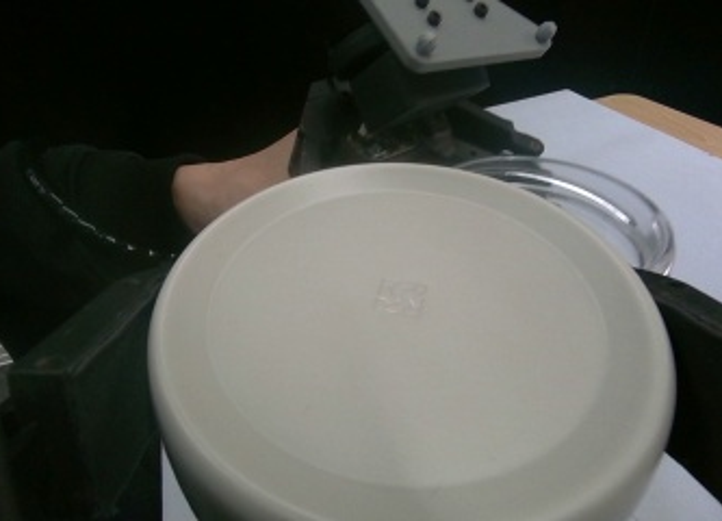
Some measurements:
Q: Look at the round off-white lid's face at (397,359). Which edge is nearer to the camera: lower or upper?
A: lower
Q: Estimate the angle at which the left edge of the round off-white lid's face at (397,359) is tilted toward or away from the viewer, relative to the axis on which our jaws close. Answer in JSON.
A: {"direction": "none", "degrees": 0}
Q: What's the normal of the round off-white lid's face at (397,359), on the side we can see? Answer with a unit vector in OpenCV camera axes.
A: x=0.03, y=-0.71, z=-0.71
